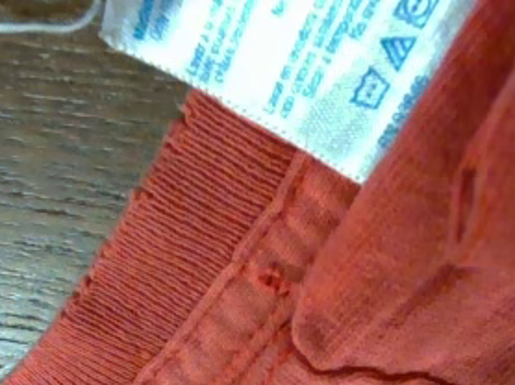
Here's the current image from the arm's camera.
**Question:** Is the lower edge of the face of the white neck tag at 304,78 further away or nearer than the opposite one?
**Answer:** further away

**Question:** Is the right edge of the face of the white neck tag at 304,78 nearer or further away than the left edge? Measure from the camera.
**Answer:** nearer

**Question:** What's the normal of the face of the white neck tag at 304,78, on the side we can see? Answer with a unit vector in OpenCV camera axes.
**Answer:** (-0.29, 0.31, -0.90)

